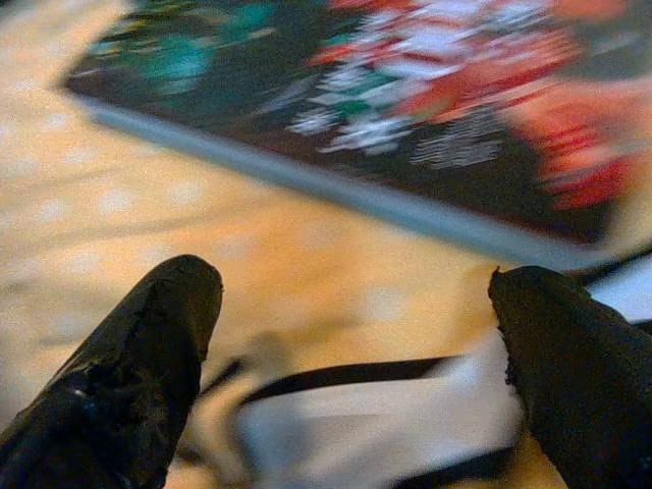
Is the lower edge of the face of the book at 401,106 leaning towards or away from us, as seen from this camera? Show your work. Normal (right, down, forward): (-0.25, -0.37, -0.89)
Result: Towards us
